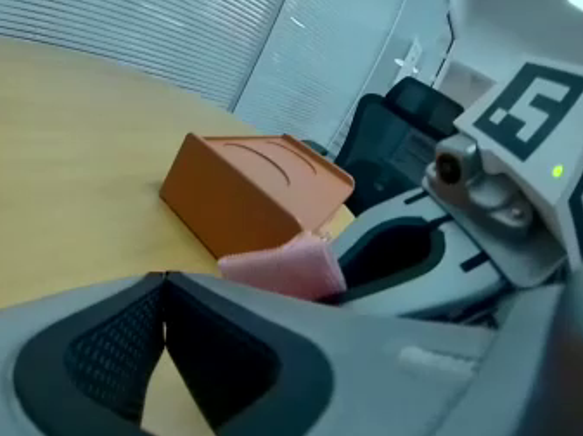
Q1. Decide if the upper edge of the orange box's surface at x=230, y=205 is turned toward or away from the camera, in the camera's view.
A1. Toward.

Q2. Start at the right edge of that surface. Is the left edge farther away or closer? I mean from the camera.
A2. Farther away.

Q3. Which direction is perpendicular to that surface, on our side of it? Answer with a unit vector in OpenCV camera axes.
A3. x=-0.30, y=0.23, z=-0.93

